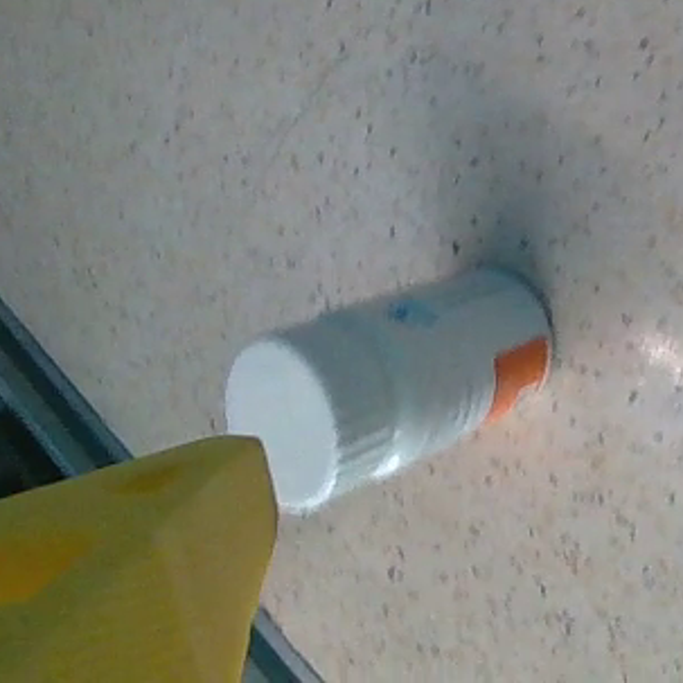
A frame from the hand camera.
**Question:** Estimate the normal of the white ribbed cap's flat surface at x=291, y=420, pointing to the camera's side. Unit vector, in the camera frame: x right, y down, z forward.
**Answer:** [-0.72, 0.23, -0.66]

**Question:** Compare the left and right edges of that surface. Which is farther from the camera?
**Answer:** the left edge

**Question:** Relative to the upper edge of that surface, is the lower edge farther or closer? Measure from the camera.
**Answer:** farther

